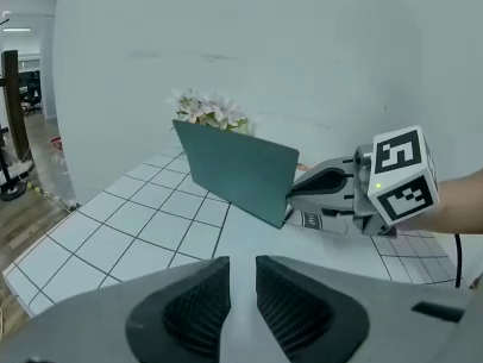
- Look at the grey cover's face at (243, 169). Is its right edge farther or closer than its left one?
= Closer.
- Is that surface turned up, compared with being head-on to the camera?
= No.
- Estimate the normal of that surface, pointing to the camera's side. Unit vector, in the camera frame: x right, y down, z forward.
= [-0.53, 0.49, -0.70]
